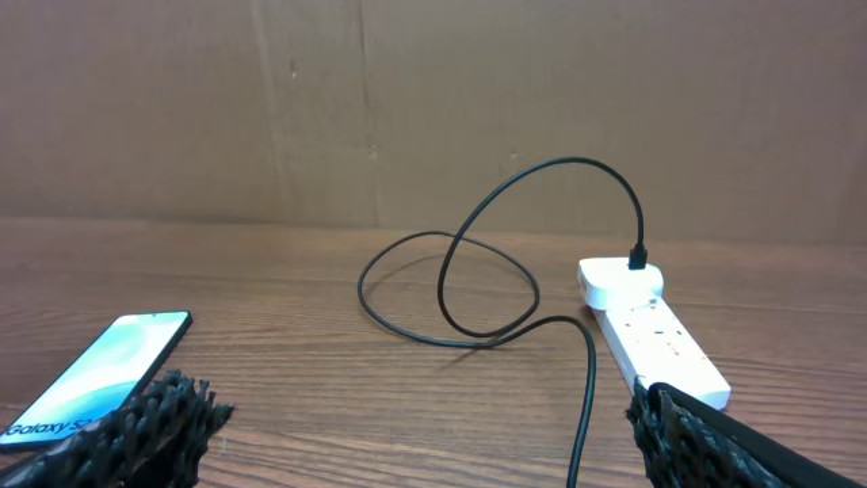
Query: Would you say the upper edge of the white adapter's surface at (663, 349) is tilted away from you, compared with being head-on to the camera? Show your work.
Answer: Normal (right, down, forward): [-0.05, -0.90, -0.43]
Result: yes
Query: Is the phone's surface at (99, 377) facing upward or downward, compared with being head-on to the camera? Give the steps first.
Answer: Normal (right, down, forward): [-0.04, -0.90, -0.44]
Result: upward
